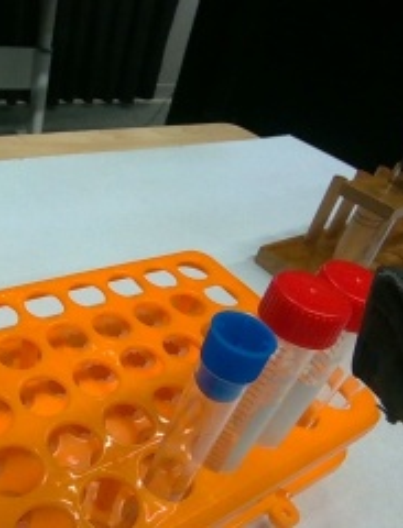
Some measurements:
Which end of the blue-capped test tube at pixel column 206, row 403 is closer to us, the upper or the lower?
The upper end
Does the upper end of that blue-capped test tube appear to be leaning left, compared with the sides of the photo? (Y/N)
N
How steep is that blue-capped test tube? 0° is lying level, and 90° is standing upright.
89°
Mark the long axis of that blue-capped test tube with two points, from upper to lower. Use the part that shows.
column 251, row 315 and column 159, row 496
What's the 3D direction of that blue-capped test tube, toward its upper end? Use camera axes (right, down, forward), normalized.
[0.29, -0.79, -0.54]
